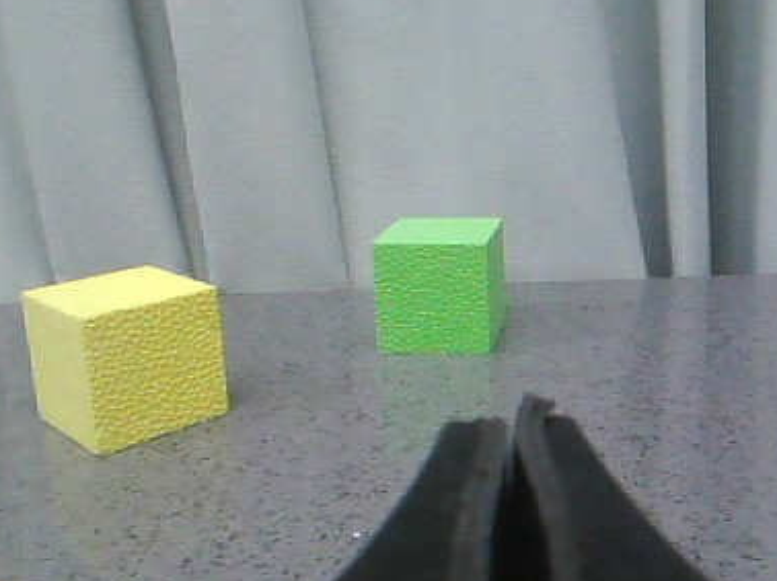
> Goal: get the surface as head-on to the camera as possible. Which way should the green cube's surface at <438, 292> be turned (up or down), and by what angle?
turn it up by 17°
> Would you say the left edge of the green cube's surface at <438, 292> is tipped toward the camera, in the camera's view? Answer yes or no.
no
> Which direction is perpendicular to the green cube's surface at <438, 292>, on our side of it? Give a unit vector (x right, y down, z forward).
x=-0.22, y=0.28, z=-0.93
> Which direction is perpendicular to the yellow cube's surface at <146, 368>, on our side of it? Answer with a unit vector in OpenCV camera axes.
x=0.62, y=0.18, z=-0.77
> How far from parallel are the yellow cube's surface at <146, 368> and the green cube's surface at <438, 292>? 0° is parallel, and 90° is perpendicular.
51°
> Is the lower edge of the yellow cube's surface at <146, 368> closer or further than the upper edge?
further
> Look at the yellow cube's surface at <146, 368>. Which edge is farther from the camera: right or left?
right
